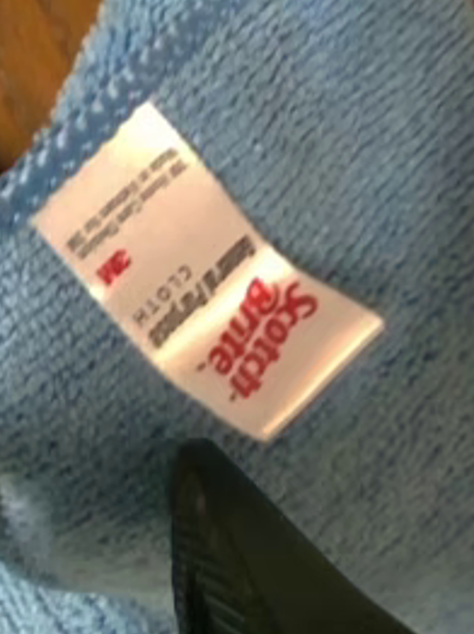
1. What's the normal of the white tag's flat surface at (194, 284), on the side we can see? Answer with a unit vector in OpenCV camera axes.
(0.48, 0.19, -0.86)
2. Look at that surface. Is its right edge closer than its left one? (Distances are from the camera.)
no
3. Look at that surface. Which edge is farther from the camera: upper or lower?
the lower edge
